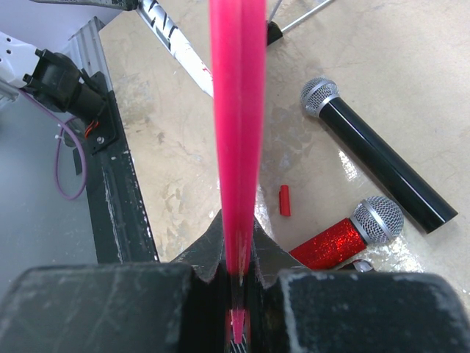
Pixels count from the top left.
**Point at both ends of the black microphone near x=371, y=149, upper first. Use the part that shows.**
x=306, y=84 and x=444, y=222

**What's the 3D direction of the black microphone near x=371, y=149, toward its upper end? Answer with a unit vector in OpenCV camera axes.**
[-0.50, -0.74, 0.45]

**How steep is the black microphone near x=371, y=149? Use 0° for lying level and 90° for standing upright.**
2°

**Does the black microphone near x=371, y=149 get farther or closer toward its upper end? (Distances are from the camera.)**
farther

